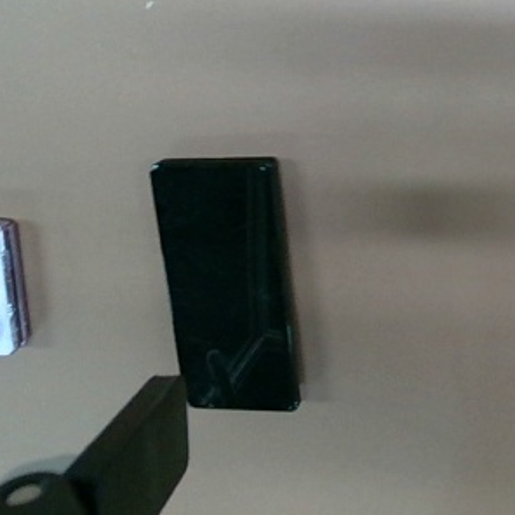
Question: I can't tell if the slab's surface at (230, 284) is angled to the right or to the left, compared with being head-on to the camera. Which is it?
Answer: Left

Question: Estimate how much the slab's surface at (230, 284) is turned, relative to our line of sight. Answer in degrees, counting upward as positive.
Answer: -28

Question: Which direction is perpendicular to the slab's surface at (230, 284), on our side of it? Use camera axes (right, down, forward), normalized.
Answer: x=-0.30, y=0.41, z=-0.86

